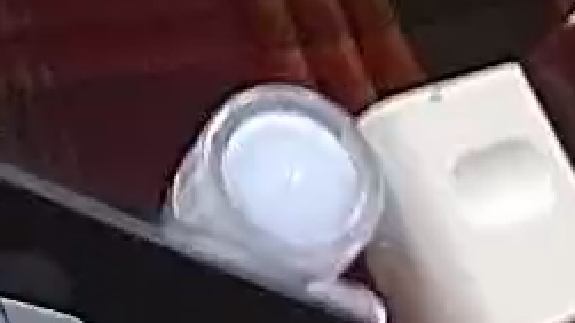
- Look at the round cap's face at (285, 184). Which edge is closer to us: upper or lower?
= lower
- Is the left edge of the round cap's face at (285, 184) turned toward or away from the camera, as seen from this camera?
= toward
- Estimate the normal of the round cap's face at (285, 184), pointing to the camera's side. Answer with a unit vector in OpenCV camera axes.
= (0.37, -0.54, -0.76)
